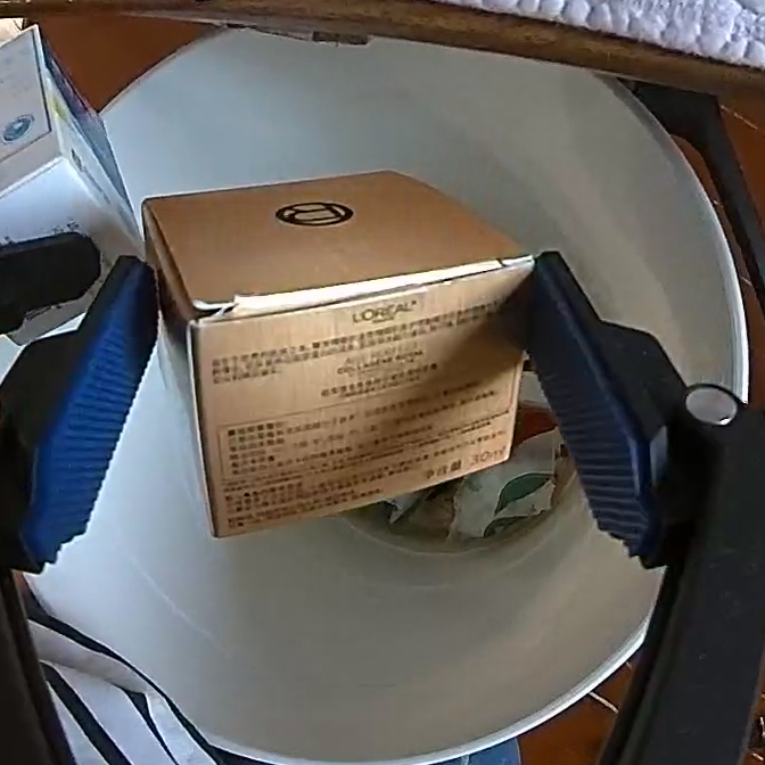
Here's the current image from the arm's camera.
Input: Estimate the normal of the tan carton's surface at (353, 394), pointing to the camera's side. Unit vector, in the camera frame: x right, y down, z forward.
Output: [0.38, 0.56, -0.74]
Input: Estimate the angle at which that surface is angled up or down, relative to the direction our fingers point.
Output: 0°
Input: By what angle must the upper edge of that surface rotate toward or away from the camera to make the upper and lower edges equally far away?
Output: turn it away from the camera by 38°
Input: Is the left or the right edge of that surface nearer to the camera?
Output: left
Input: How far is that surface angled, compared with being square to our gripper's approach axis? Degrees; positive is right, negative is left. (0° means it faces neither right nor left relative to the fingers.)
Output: 19
